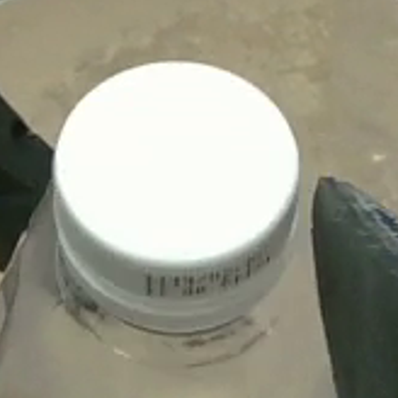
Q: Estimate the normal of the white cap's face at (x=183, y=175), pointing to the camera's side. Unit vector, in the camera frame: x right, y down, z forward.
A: x=0.03, y=-0.48, z=-0.87
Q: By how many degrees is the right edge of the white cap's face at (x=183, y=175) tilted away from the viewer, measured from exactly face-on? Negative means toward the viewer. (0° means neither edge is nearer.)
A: 1
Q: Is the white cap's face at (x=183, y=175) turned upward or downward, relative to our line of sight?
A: Upward
